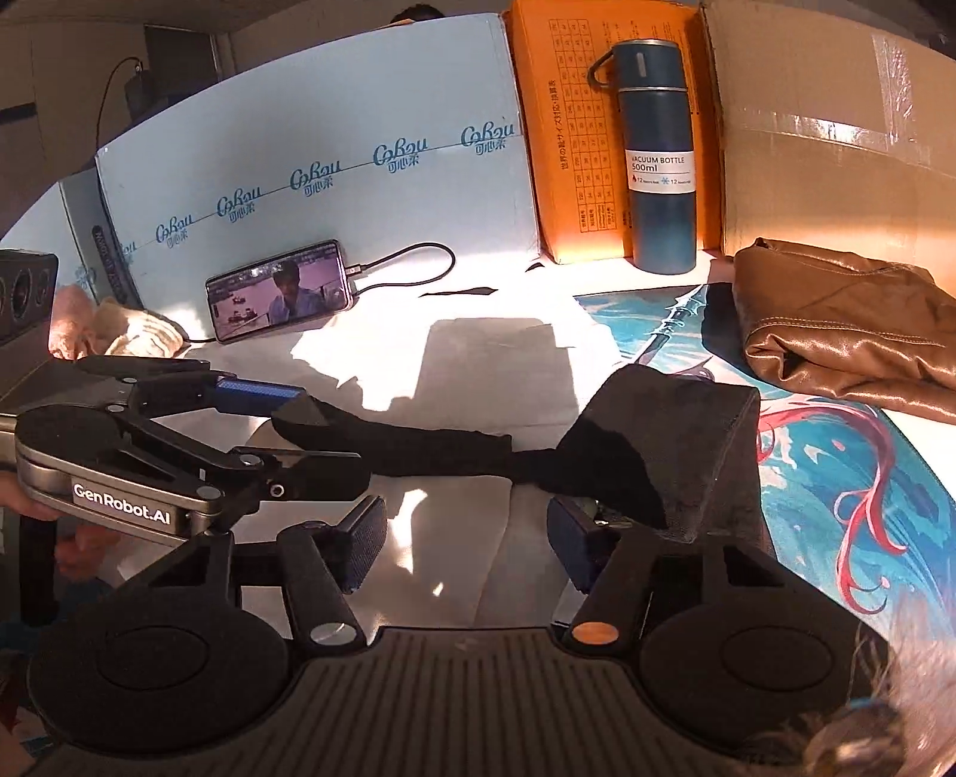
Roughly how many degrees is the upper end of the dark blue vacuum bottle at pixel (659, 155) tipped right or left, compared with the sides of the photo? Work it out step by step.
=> Ends: upper (642, 39); lower (665, 274)
Result: Left by 5 deg
